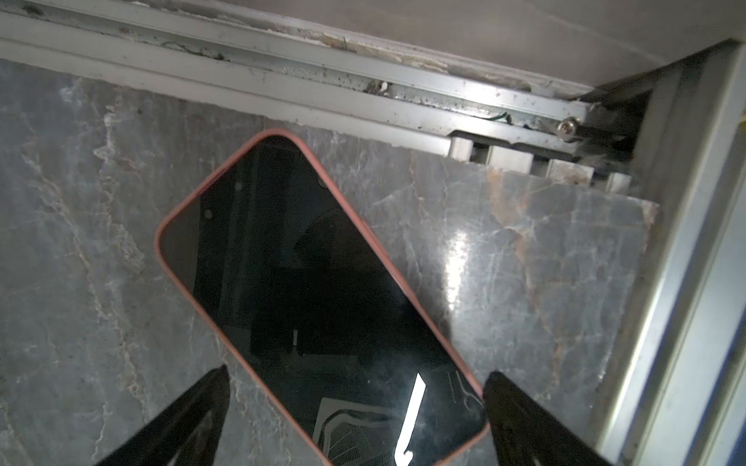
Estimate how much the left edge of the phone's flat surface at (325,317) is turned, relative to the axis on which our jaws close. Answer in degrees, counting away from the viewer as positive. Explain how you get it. Normal (right, down, forward): x=0.05, y=0.14, z=-0.99
Line between the fingertips: x=1.00, y=0.00, z=0.07
Result: 1
